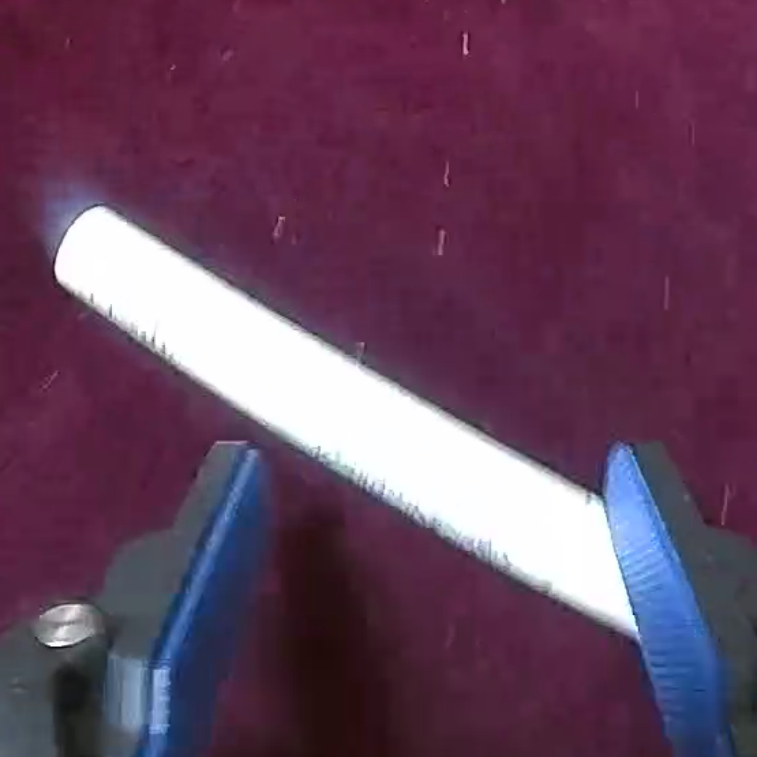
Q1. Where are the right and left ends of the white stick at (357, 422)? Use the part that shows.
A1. (656, 597) and (69, 228)

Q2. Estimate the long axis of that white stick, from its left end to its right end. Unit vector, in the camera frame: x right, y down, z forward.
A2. x=0.83, y=0.51, z=-0.20

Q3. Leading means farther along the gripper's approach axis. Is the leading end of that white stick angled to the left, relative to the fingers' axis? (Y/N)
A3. Y

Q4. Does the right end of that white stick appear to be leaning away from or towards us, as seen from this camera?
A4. towards us

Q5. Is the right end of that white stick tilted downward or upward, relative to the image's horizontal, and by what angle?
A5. downward by 32°

